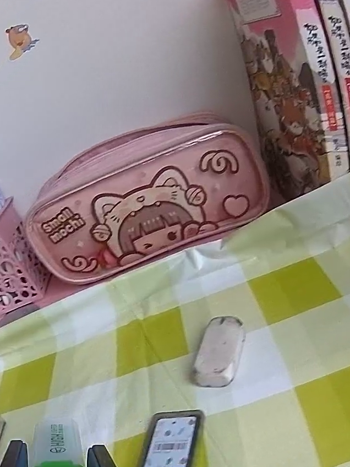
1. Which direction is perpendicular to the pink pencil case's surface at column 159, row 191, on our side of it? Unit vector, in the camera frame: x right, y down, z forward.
[0.16, 0.35, -0.92]
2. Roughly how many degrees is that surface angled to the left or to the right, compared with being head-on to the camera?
8 degrees right
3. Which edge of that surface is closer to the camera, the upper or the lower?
upper
